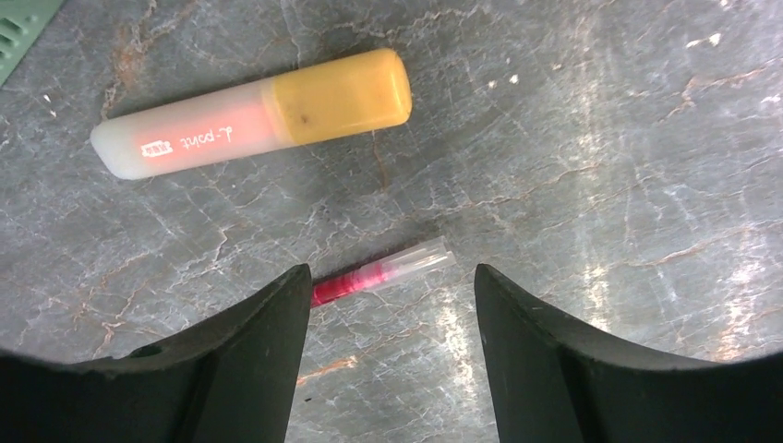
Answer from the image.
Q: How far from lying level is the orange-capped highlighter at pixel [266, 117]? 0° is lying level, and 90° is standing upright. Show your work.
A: Ends: left [97, 156]; right [410, 84]
Axis, right to left (right, down, forward): x=-0.96, y=0.15, z=0.23
Up: x=-0.09, y=0.53, z=-0.84
Result: 1°.
